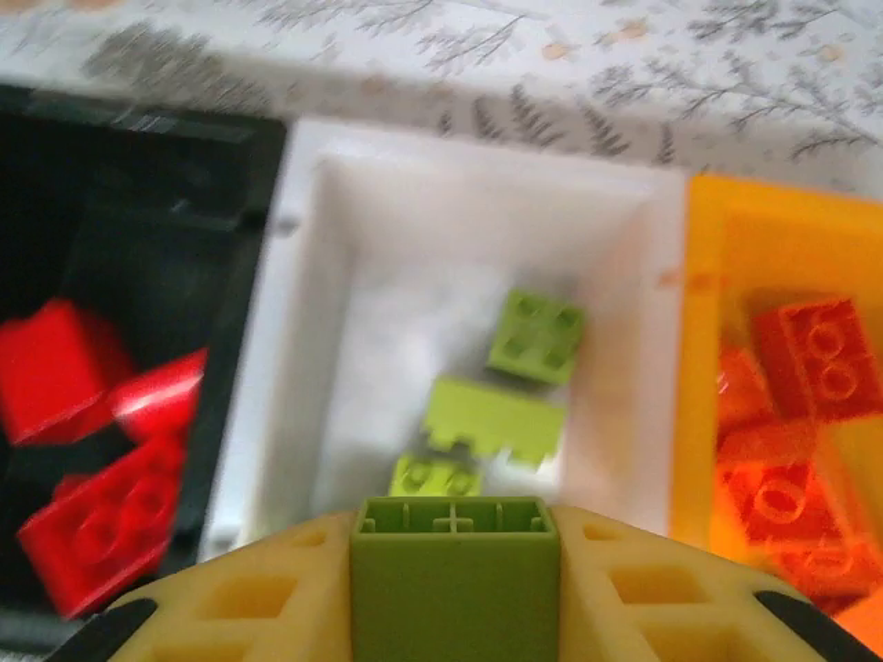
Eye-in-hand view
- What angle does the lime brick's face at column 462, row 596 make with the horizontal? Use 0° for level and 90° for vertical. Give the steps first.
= Normal (right, down, forward): (0.03, 0.07, -1.00)
Up: (0.02, -0.21, -0.98)
Result: 16 degrees
